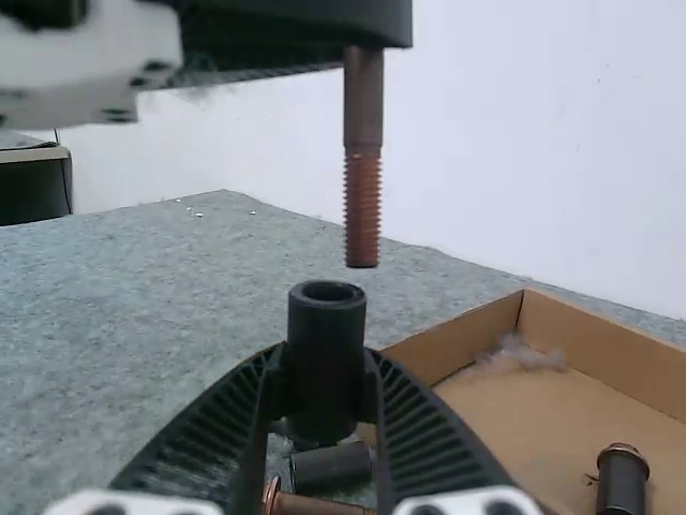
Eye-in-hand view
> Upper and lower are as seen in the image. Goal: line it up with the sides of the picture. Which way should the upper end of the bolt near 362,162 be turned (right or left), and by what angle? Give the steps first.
Ends: upper 360,47; lower 364,267
Result: Turn it 1 deg right
